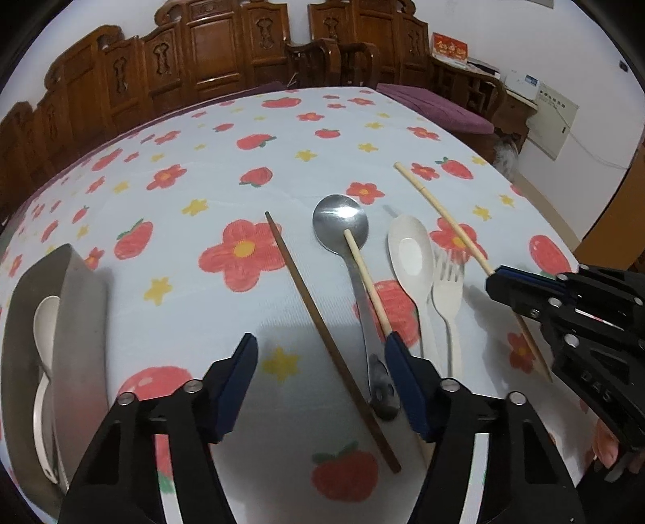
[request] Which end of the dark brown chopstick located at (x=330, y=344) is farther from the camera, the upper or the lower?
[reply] upper
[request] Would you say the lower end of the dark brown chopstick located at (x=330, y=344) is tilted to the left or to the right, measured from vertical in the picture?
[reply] right
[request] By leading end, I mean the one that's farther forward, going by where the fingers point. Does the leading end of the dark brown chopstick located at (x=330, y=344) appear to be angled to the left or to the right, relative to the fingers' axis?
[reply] left
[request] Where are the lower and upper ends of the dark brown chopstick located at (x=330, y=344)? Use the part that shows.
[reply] (x=398, y=472) and (x=266, y=212)
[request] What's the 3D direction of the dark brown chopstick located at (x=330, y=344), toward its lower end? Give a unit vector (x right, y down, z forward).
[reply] x=0.42, y=0.73, z=-0.54
